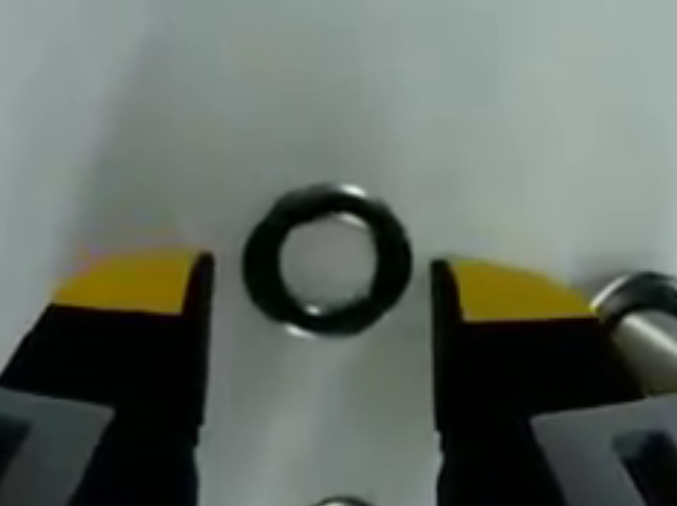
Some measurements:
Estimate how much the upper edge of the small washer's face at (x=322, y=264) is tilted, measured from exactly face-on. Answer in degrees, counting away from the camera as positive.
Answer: -14
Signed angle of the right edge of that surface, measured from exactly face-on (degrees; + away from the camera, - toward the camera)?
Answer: 1
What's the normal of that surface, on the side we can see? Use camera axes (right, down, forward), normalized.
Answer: [0.05, 0.22, -0.97]
